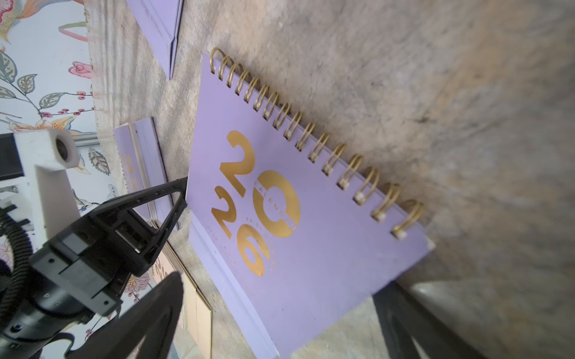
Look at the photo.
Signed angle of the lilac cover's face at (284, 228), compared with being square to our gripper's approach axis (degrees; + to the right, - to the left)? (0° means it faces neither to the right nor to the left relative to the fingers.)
-40
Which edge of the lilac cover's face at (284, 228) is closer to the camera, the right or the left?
The right edge.
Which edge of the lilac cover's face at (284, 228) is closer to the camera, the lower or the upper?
The upper edge.
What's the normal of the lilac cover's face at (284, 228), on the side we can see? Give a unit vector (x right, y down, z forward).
[-0.62, 0.25, -0.74]
